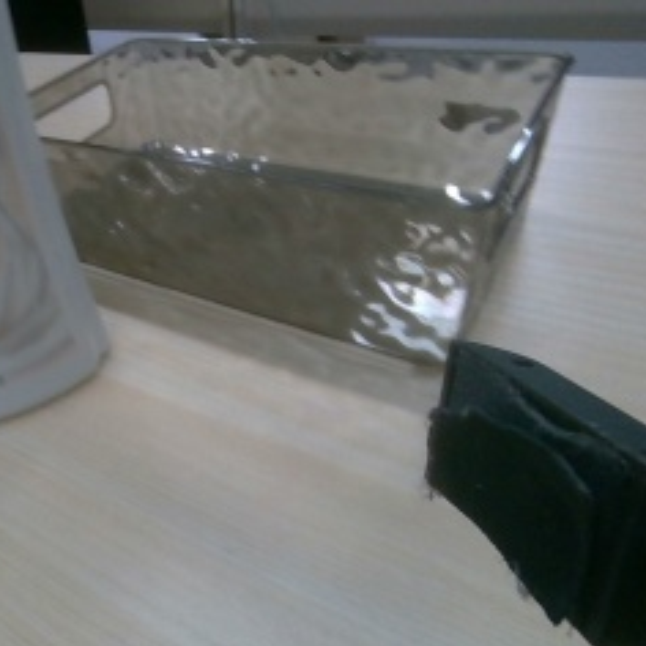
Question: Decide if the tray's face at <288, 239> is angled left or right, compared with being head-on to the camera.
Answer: left

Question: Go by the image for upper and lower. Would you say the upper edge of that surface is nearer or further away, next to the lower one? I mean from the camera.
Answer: nearer

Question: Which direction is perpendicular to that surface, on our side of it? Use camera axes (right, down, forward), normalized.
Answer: (-0.37, 0.63, -0.68)

